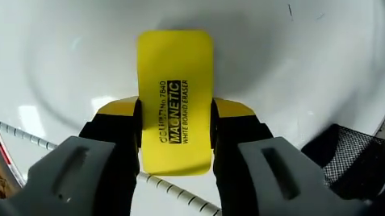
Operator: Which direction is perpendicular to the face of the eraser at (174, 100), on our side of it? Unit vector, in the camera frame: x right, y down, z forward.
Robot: (0.10, 0.24, -0.97)
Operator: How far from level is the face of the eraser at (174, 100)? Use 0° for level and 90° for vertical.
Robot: 5°
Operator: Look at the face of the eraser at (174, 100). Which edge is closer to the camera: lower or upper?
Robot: upper
